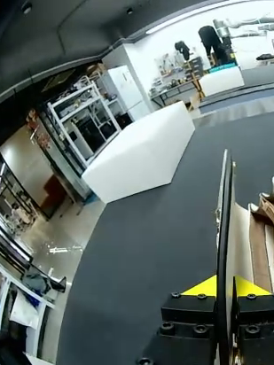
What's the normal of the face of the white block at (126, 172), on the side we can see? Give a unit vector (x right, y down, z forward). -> (-0.39, 0.60, -0.70)
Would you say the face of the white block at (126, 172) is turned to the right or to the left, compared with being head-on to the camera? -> to the left
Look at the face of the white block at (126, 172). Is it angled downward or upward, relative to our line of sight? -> downward
